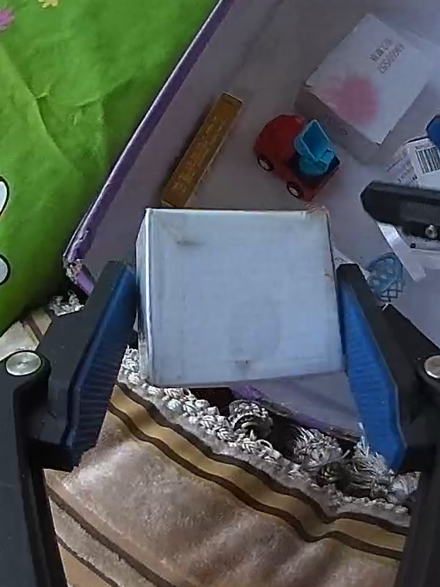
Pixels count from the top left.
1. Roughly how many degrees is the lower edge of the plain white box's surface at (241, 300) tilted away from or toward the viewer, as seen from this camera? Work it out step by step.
Normal (right, down, forward): (0.20, -0.09, -0.98)
Result: 4° toward the viewer
